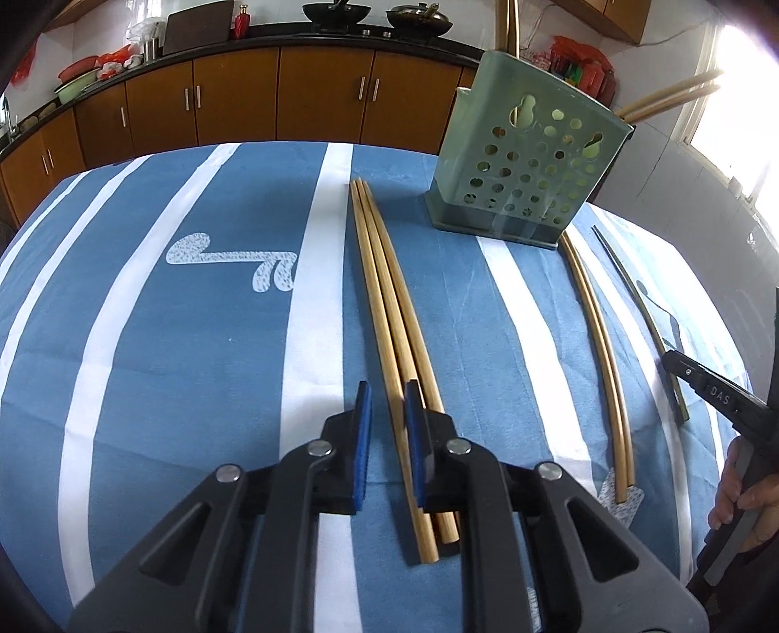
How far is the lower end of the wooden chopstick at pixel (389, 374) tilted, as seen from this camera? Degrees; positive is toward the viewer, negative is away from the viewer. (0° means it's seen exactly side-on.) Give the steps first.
Ends: lower (427, 563); upper (354, 181)
Axis, upper to lower (right, down, forward): [0.17, 0.81, -0.56]
Result: 37

